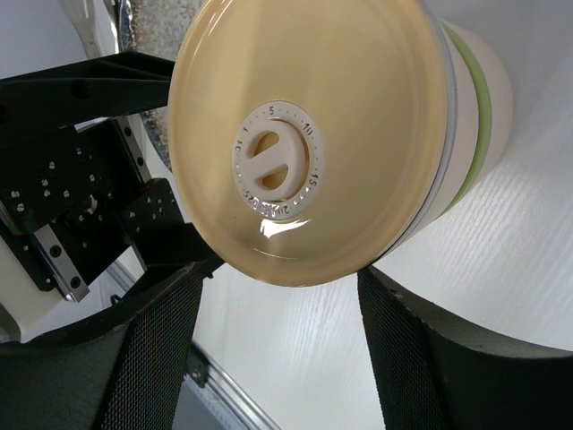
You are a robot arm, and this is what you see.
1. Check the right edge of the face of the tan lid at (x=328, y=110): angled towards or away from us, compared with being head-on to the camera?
Towards.
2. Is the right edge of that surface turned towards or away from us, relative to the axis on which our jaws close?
Towards.
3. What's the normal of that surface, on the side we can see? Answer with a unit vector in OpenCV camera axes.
[-0.58, 0.18, -0.79]
